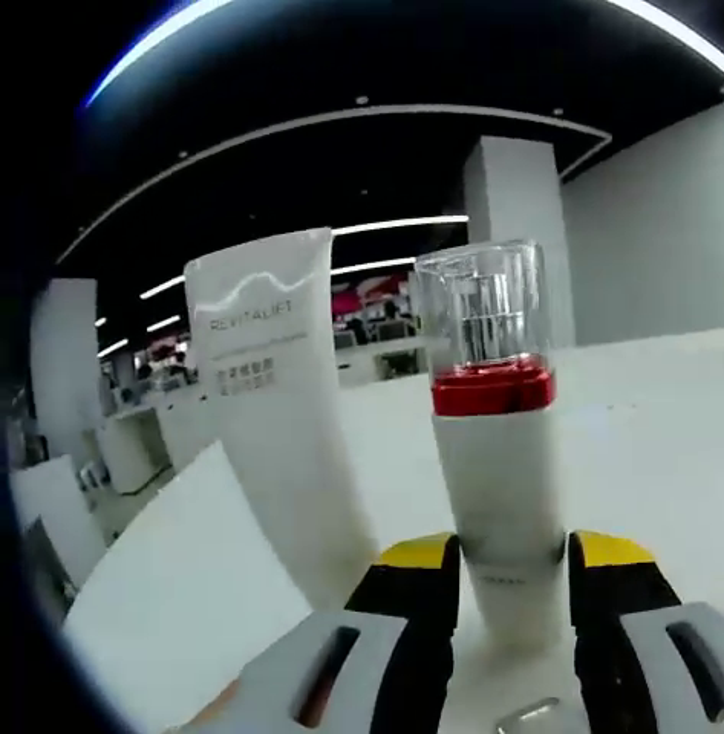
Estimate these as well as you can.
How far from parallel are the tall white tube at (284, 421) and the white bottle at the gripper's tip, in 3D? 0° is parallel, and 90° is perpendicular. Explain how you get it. Ends: upper (274, 231); lower (344, 603)
Axis, lower to upper (right, down, forward): x=-0.11, y=-0.99, z=-0.06
Other ends: upper (479, 244); lower (526, 649)
Other axis, lower to upper: x=-0.16, y=-0.98, z=-0.07
Result: 3 degrees
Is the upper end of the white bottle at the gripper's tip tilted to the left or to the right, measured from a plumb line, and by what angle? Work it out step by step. Ends: upper (479, 244); lower (526, 649)
Axis, lower to upper (right, down, forward): x=-0.16, y=-0.98, z=-0.07
Up: x=-0.19, y=-0.98, z=-0.10
Result: 1 degree right
